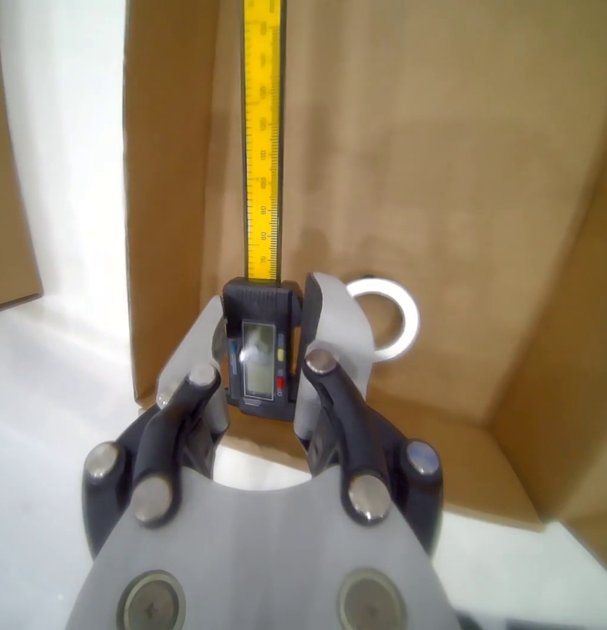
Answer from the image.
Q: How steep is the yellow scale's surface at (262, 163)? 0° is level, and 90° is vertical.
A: 11°
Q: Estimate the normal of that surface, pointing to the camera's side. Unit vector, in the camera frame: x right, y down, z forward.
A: [0.03, 0.38, -0.93]
